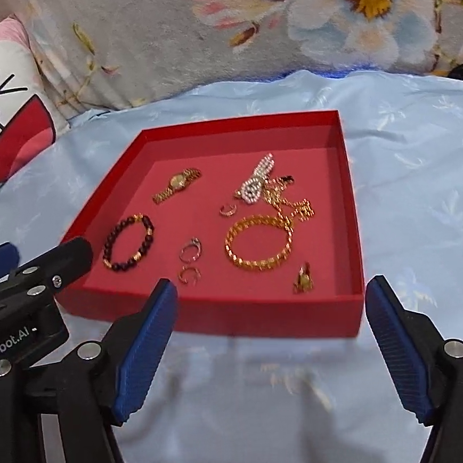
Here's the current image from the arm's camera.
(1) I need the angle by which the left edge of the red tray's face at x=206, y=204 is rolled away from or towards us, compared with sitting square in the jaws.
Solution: 8° away.
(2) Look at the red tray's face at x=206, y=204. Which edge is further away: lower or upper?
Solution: Upper.
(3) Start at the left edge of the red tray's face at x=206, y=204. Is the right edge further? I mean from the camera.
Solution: No.
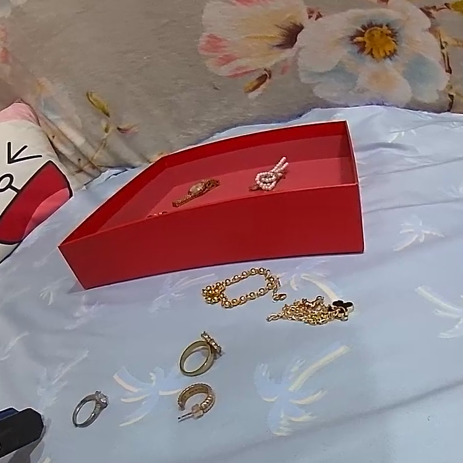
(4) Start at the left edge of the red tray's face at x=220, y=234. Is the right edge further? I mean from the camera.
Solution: No.
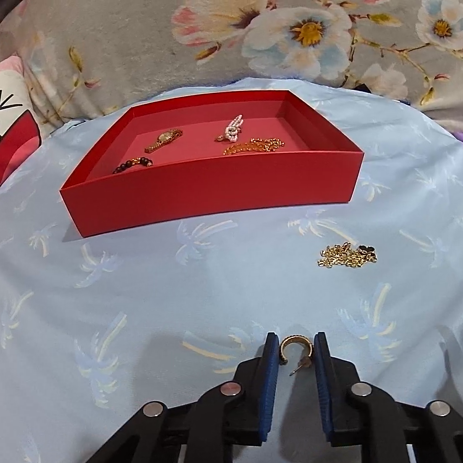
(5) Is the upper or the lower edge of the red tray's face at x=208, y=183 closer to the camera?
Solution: Upper.
